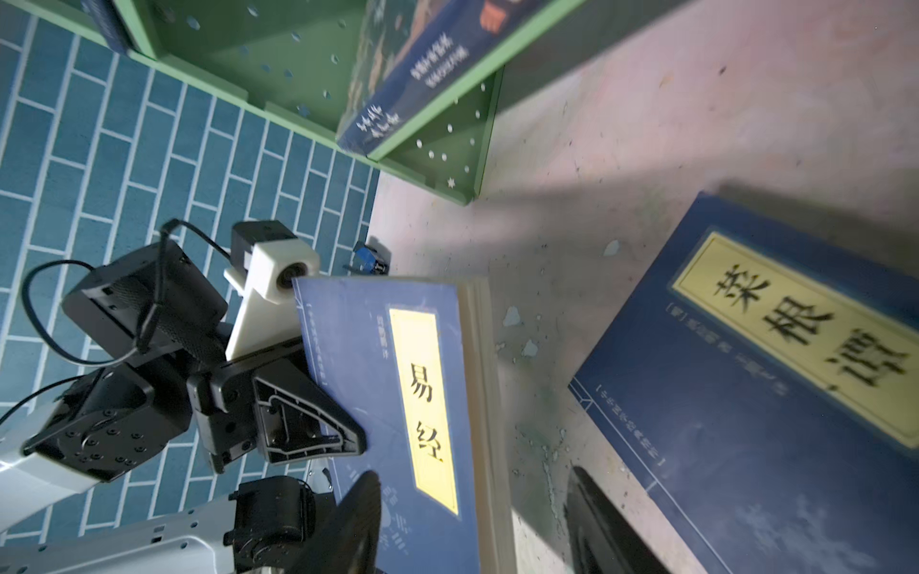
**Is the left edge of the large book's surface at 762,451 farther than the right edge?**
Yes.

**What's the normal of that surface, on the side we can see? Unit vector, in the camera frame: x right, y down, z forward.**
x=-0.77, y=-0.15, z=-0.62

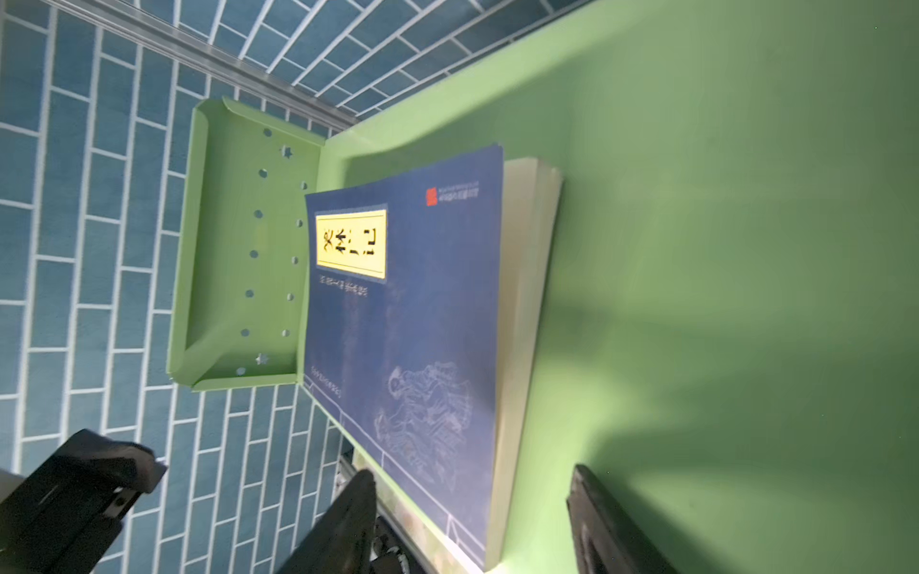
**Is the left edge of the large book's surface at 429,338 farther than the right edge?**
Yes.

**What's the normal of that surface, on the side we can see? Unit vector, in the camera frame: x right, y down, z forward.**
x=-0.75, y=0.01, z=-0.66

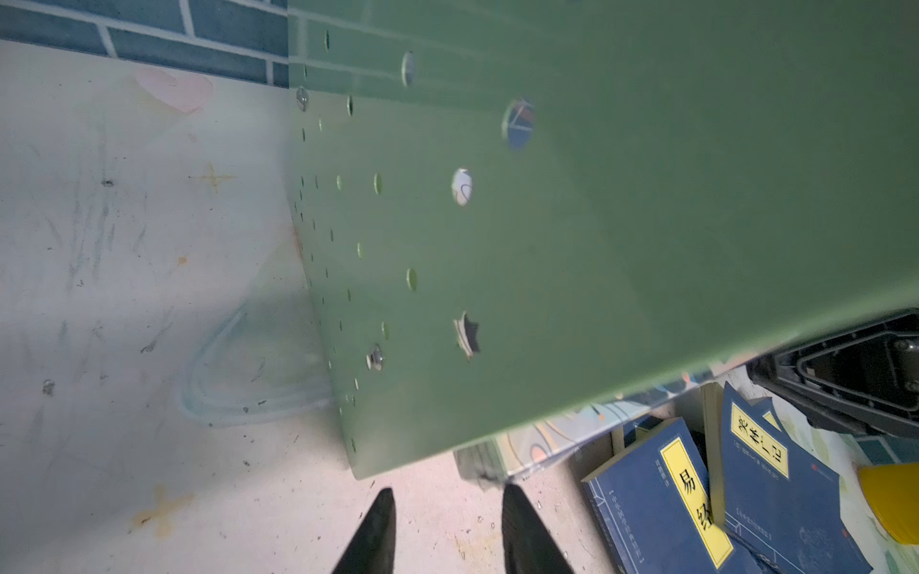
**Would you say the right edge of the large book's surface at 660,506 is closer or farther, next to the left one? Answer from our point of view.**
Farther.

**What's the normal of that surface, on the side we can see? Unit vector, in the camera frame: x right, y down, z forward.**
x=0.38, y=-0.43, z=-0.82

